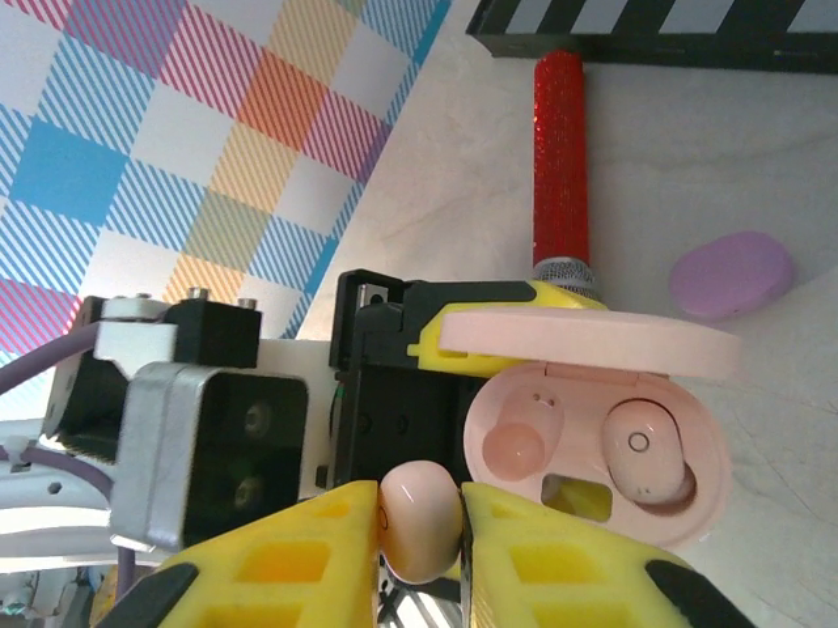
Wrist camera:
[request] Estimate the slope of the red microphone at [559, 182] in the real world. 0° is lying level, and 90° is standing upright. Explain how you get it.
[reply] Ends: lower [560, 301]; upper [557, 51]
Axis, upper to lower (right, down, forward): (-0.08, 0.94, -0.34)
Up: (-0.74, -0.25, -0.63)
Result: 2 deg
